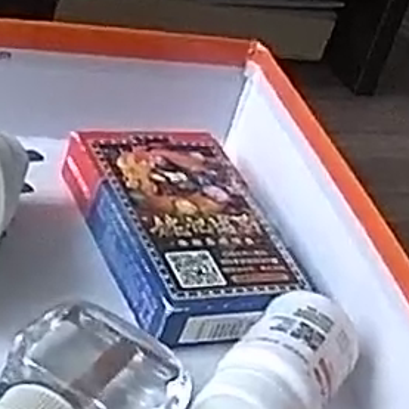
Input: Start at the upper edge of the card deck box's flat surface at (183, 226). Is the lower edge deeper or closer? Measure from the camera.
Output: Closer.
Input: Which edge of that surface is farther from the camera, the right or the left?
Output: Right.
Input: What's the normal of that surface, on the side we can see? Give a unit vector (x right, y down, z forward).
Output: x=0.30, y=-0.77, z=-0.57
